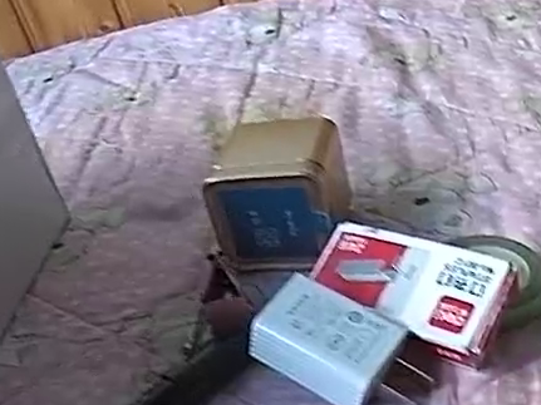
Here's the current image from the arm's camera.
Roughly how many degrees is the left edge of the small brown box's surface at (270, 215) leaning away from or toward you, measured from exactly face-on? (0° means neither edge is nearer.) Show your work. Normal (right, down, forward): x=-0.18, y=0.51, z=-0.84
Result: 12° away
